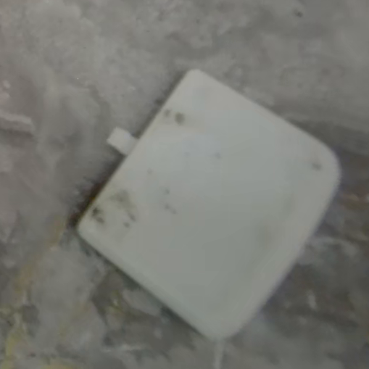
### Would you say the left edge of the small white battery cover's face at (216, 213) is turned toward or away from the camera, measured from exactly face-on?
Toward

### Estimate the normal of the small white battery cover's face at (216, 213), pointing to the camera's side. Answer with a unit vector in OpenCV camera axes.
x=0.47, y=0.01, z=-0.88

